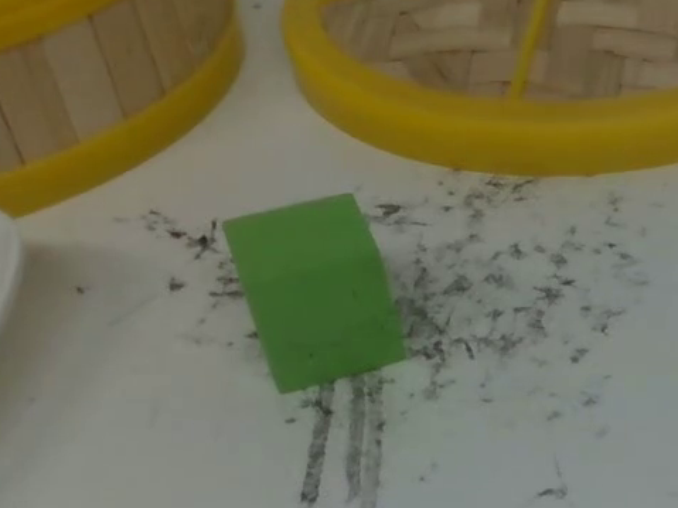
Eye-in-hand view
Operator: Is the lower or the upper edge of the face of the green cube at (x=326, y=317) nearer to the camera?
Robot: upper
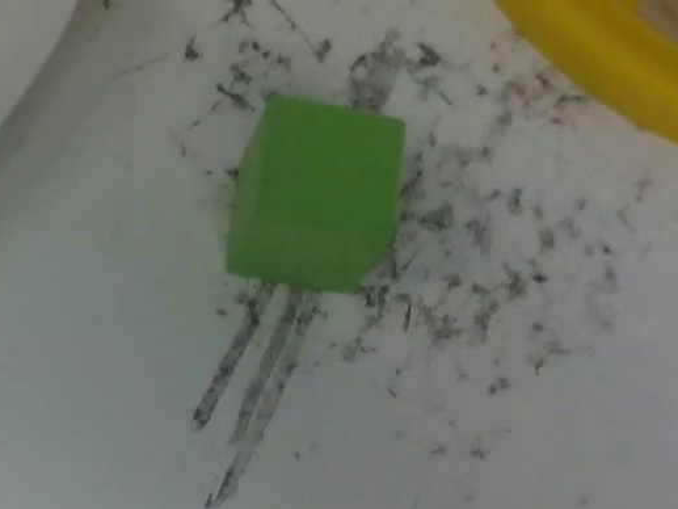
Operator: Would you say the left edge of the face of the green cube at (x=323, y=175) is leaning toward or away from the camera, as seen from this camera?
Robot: toward
